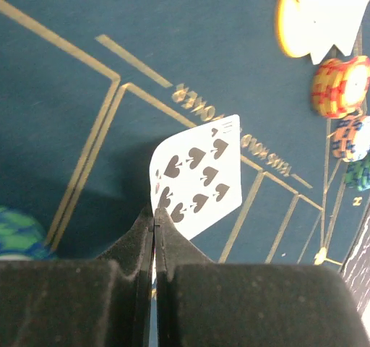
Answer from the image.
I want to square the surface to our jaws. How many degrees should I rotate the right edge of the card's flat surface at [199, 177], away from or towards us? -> Turn it towards us by 35 degrees.
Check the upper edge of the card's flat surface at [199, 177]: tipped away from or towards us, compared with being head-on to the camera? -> Towards us.
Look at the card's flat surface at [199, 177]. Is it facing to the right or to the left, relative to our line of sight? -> To the right.
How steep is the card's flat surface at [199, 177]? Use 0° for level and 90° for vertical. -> 1 degree.
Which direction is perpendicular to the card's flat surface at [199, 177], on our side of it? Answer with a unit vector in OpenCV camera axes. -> (0.65, 0.27, -0.71)
